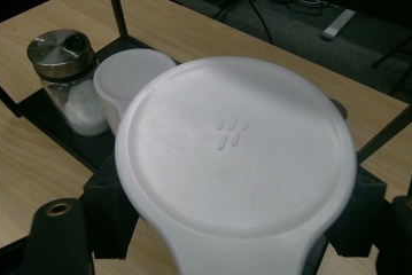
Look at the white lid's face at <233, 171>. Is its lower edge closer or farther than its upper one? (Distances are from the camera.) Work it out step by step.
Normal (right, down, forward): [0.00, -0.51, -0.86]
Result: Closer
